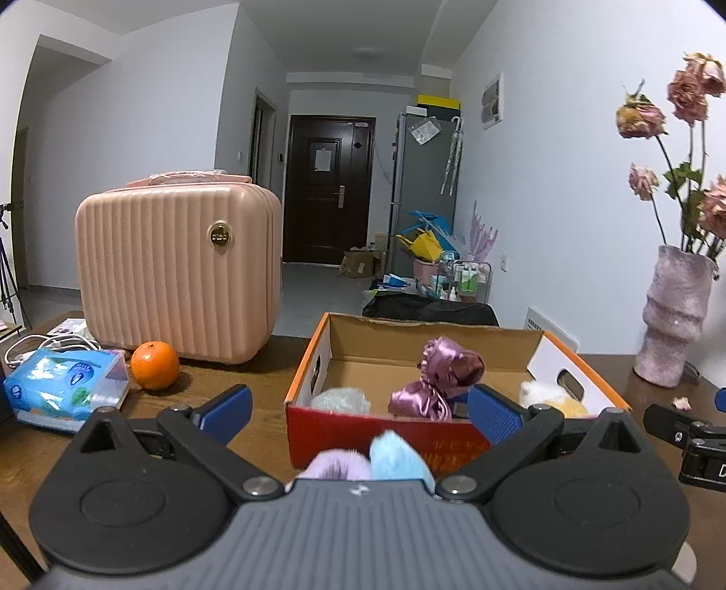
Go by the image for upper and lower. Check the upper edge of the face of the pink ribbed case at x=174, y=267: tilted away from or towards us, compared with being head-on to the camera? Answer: towards us
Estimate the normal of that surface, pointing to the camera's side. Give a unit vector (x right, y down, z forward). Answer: x=0.03, y=0.27, z=-0.96
